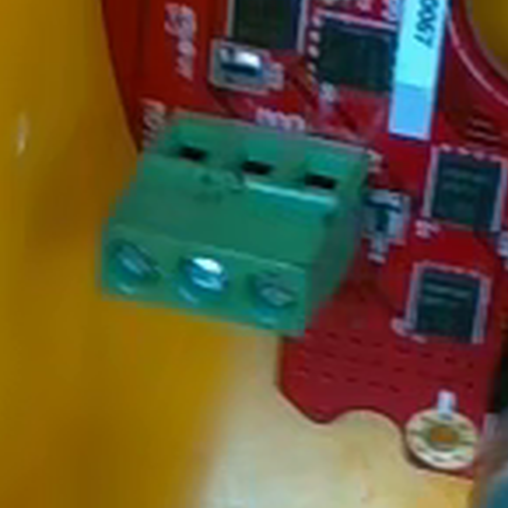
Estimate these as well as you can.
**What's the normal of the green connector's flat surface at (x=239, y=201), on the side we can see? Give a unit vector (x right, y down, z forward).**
(0.01, -0.66, -0.75)

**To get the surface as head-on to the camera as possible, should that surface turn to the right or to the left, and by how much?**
0 degrees

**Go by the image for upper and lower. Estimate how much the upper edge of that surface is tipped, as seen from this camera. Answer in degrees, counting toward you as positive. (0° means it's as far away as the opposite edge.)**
-43

